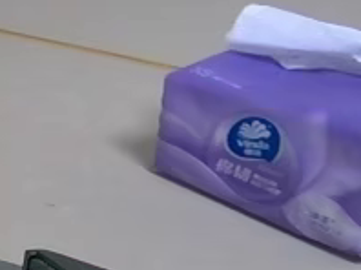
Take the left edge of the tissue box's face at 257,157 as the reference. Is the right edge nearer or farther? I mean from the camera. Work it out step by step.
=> Normal (right, down, forward): [-0.66, 0.23, -0.72]
Result: Nearer
